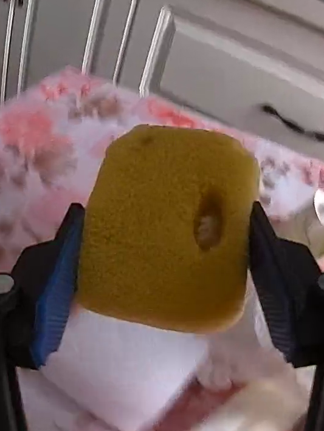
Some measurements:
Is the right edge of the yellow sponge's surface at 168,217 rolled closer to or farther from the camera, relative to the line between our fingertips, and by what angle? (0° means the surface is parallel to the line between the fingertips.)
Closer by 3°
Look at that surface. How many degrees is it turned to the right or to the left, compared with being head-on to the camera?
Left by 2°
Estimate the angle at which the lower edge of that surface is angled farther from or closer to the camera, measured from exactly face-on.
Closer by 22°
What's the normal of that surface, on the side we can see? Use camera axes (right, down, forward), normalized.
(-0.04, -0.38, -0.93)
